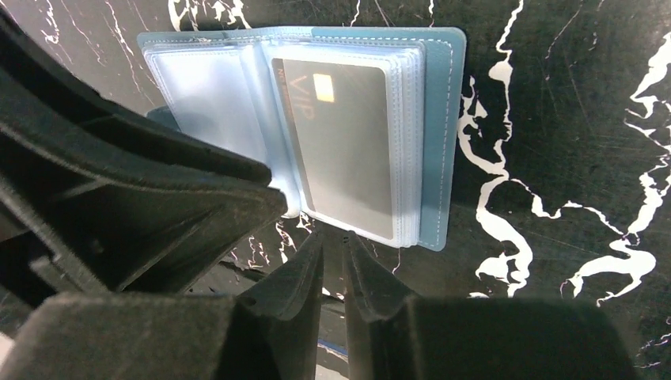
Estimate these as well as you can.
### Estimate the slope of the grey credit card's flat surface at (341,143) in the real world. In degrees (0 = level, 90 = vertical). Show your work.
Normal (right, down, forward): x=-0.52, y=0.58, z=-0.63
Up: x=-0.48, y=0.60, z=-0.65
Result: 3 degrees

